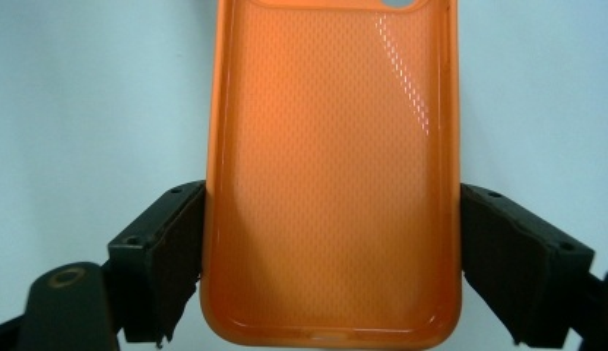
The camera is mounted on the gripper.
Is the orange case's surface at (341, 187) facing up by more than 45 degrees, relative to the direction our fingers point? no
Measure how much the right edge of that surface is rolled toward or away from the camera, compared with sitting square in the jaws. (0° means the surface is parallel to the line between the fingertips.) toward by 1 degree
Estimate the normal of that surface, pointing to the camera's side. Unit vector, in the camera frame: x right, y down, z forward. x=0.01, y=-0.09, z=-1.00
